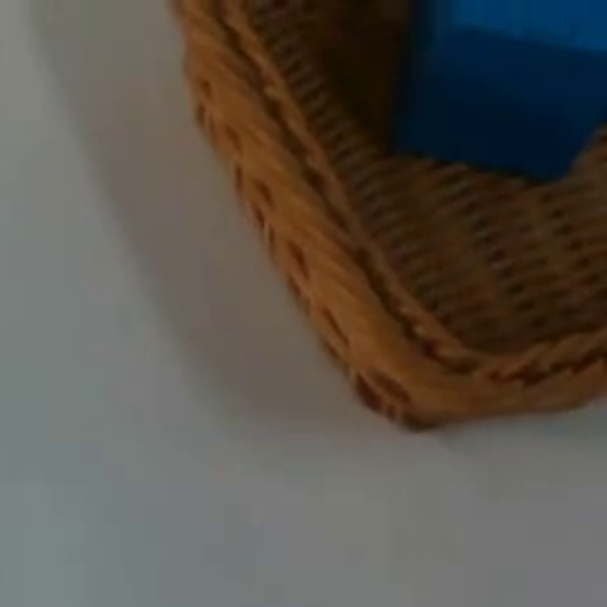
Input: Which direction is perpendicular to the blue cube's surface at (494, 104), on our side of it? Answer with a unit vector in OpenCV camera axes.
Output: (-0.12, 0.82, -0.57)
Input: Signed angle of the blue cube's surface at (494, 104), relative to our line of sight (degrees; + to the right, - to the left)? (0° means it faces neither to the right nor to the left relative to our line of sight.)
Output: -5
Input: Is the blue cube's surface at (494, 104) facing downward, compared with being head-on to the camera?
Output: Yes
